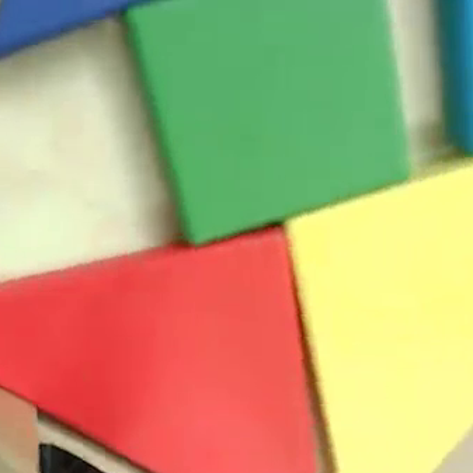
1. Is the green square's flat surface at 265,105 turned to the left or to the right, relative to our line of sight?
Right.
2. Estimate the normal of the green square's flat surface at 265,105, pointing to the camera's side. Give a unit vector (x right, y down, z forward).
x=0.20, y=0.21, z=-0.96
